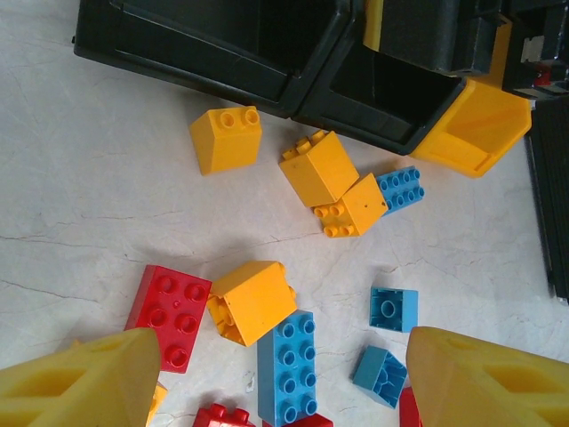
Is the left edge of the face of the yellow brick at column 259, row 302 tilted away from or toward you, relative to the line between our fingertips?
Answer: Toward.
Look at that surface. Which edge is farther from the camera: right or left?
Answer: Right.
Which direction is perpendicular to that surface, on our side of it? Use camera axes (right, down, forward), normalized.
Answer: x=0.58, y=-0.13, z=-0.80
